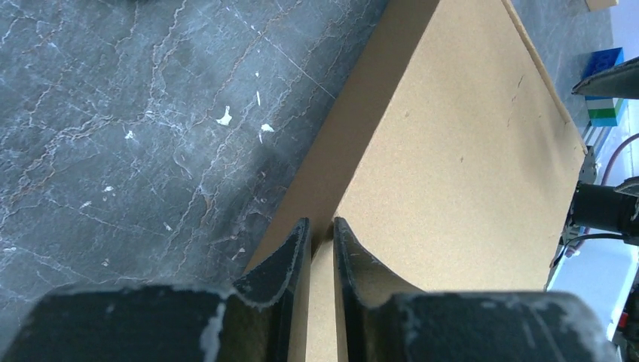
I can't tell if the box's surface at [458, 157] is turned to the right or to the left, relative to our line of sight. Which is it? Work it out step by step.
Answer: Normal (right, down, forward): x=0.55, y=0.08, z=-0.83
Result: right
